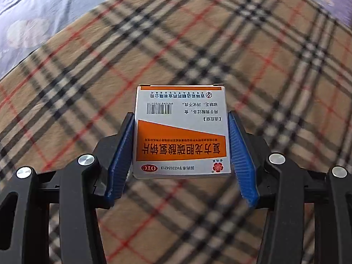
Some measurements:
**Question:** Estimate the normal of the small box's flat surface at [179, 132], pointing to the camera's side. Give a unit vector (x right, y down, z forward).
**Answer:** (0.01, -0.20, -0.98)

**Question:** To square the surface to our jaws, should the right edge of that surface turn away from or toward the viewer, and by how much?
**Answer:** Turn it 1 degree toward the viewer.

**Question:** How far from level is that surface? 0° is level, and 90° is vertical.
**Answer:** 3 degrees.

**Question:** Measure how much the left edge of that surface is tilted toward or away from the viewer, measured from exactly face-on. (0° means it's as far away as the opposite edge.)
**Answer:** 2 degrees toward the viewer.

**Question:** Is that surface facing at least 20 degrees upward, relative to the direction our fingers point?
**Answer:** Yes.

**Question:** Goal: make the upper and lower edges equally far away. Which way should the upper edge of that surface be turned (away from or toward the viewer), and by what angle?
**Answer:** Turn it 11 degrees toward the viewer.

